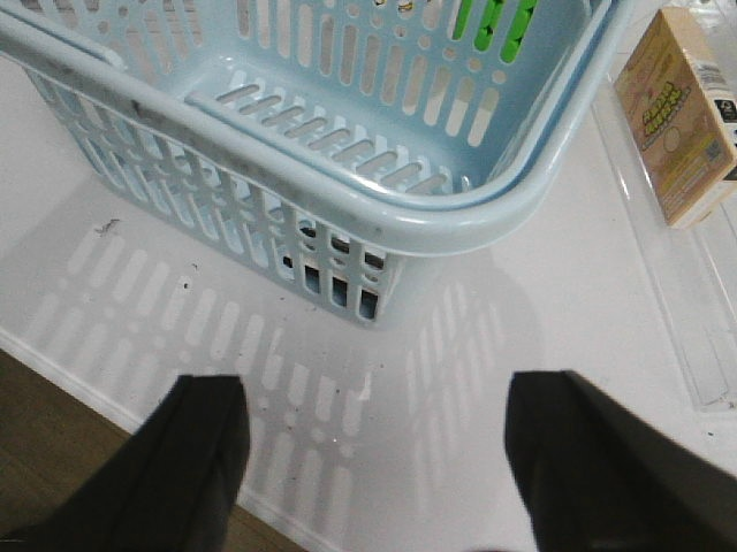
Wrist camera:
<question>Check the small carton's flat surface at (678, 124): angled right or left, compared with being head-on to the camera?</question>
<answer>left</answer>
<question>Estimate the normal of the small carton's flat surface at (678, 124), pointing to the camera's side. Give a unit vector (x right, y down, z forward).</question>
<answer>x=-0.99, y=0.01, z=-0.13</answer>
